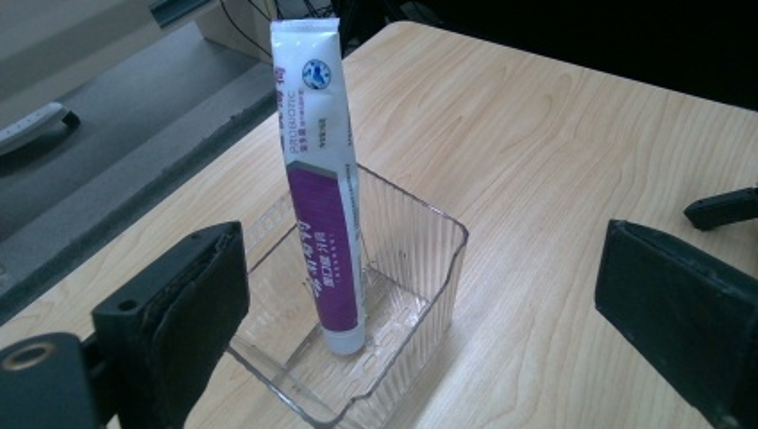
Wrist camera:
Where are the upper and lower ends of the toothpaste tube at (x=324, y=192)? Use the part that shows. (x=302, y=20) and (x=346, y=353)
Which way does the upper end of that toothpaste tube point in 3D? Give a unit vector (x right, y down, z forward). [-0.05, -0.86, -0.51]
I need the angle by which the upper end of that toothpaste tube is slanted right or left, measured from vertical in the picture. left by 8 deg
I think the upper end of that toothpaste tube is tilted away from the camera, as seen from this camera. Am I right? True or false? false
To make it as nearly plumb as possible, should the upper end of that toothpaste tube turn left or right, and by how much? turn it left by 13 deg
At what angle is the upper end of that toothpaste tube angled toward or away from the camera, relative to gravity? away from the camera by 19 deg
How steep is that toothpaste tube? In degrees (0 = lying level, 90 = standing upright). 67 deg
